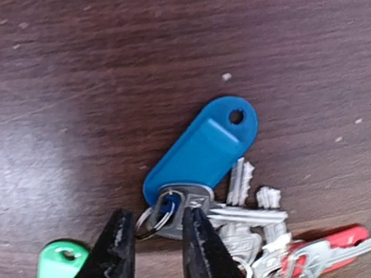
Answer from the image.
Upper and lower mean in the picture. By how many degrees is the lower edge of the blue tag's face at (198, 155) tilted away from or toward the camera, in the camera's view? Away by 22 deg
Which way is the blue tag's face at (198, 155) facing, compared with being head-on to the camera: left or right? Right
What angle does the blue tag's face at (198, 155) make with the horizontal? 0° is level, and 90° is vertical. 2 deg
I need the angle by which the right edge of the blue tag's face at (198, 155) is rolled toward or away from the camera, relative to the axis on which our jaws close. Away by 2 deg
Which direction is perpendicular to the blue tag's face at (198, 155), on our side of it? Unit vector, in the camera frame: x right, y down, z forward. [0.13, 0.32, -0.94]
